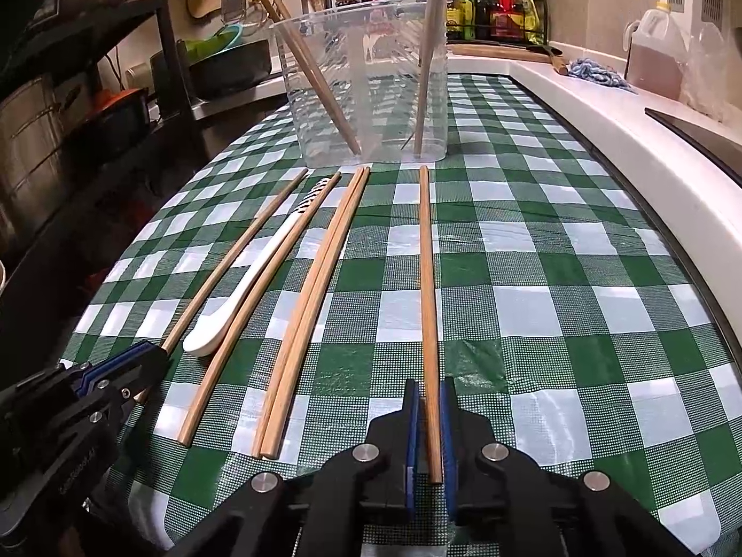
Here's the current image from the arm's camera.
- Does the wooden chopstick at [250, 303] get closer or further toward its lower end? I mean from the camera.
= Closer
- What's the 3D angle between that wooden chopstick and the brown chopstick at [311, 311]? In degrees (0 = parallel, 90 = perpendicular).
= 5 deg
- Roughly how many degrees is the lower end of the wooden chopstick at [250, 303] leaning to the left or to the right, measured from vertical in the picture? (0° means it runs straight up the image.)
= 30 deg left
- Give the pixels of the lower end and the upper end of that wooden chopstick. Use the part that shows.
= [183, 444] and [339, 173]
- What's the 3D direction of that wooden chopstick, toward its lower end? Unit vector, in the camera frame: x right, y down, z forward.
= (-0.25, 0.69, -0.68)
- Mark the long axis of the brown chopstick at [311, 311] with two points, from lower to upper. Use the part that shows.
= [269, 458] and [369, 168]
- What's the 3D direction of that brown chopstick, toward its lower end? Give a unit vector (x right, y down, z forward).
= (-0.16, 0.69, -0.70)
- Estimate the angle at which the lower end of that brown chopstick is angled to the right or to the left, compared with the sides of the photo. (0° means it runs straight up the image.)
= 19 deg left
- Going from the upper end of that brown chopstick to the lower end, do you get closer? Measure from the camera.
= Yes
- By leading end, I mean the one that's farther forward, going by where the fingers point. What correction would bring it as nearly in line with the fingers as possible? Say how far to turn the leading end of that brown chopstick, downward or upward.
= Turn it 35 deg down
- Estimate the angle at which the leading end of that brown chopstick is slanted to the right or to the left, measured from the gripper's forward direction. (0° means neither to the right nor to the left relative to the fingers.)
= 3 deg right
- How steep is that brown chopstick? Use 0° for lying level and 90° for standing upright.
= 0 deg
